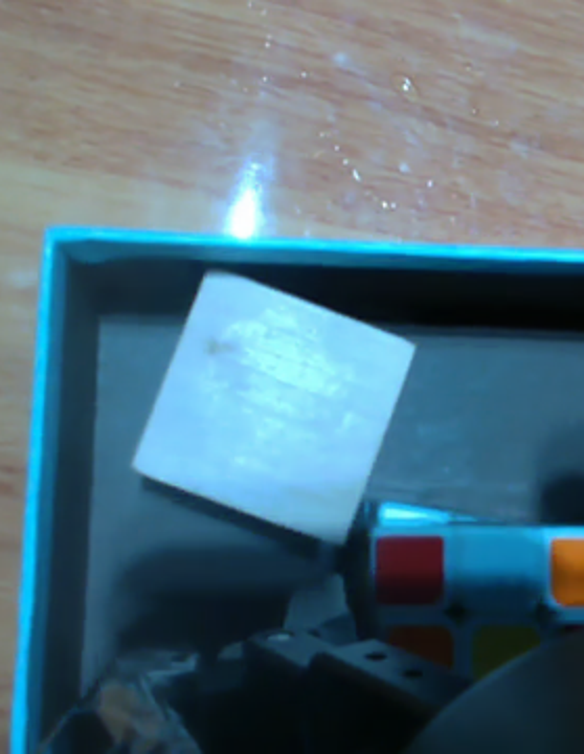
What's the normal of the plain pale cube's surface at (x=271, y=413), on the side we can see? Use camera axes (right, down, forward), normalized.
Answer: (0.07, -0.09, -0.99)
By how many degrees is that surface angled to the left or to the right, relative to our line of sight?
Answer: 3 degrees right
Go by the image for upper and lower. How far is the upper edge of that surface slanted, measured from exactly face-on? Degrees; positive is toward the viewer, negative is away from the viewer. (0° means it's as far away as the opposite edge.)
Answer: -3
